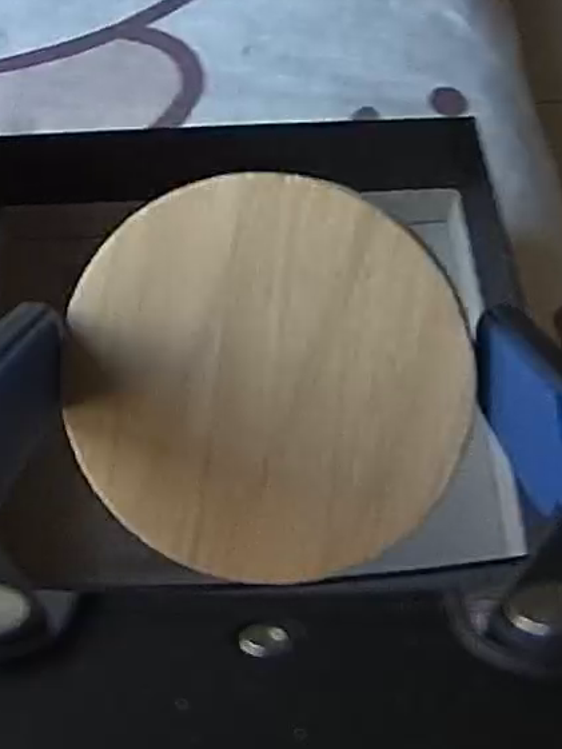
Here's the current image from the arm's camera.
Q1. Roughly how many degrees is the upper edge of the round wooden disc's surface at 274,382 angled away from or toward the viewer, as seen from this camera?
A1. 8° toward

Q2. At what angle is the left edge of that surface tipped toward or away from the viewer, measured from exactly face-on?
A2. 3° away

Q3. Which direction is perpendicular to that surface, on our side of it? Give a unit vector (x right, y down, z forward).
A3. x=-0.05, y=0.13, z=-0.99

